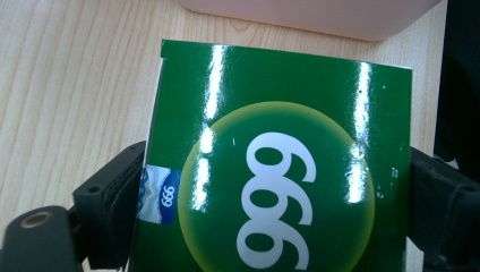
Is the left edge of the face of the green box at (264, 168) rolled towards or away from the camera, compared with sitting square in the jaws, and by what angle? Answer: Away by 1 degree.
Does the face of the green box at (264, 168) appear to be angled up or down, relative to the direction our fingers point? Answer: Up.
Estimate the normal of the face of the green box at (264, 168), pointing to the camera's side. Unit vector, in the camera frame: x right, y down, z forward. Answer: x=-0.01, y=-0.08, z=-1.00
